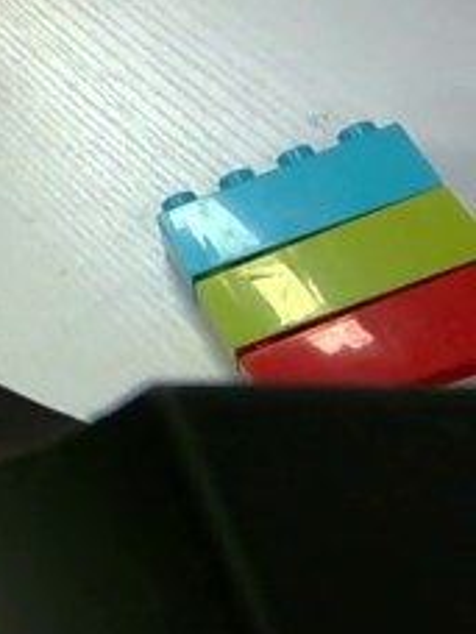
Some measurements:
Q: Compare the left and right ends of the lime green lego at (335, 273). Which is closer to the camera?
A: Left.
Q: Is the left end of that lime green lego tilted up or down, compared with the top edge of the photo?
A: Down.
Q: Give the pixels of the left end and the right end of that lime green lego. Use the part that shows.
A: (210, 322) and (473, 219)
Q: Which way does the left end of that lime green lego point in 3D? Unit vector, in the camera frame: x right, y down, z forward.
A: x=-0.89, y=0.44, z=-0.10
